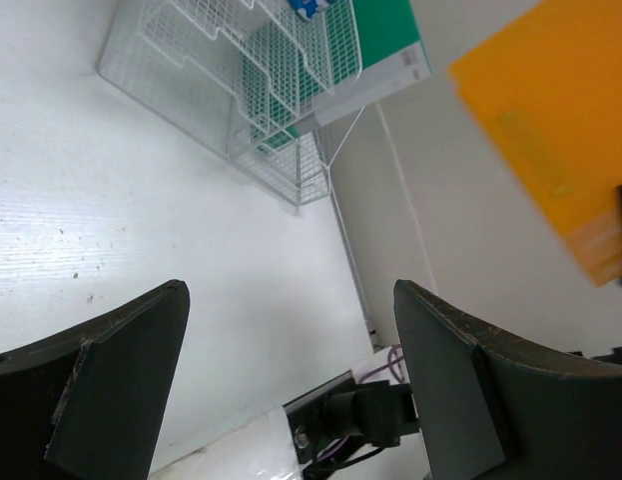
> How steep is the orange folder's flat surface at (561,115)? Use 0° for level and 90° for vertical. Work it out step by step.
Normal (right, down, forward): [-0.30, 0.00, -0.95]
Up: [0.79, -0.31, -0.52]
Result: 75°.
